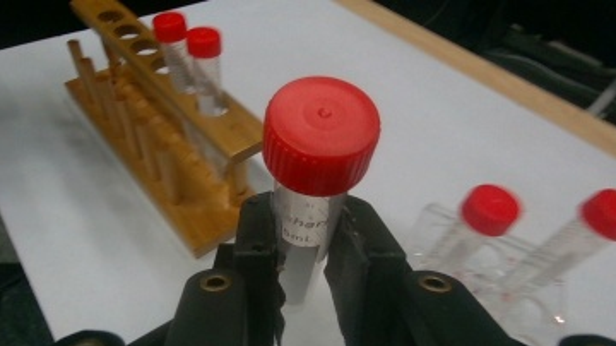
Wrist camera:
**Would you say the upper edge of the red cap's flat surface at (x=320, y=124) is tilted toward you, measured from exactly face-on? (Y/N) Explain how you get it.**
Normal (right, down, forward): [0.10, -0.51, -0.85]
Result: N

